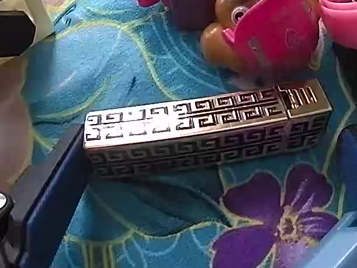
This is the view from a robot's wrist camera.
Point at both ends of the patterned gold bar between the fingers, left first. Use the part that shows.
(85, 150) and (331, 108)
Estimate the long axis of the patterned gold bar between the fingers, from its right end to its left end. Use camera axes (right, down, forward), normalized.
(-0.99, 0.16, 0.02)
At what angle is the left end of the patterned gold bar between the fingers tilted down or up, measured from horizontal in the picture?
Down by 10°.
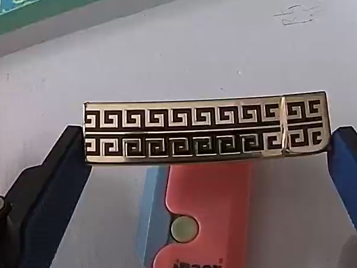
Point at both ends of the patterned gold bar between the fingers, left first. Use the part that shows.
(84, 138) and (329, 119)
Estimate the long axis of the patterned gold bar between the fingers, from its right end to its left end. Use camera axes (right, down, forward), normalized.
(-1.00, 0.07, 0.06)
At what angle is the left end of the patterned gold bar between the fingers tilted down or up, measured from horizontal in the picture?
Down by 4°.
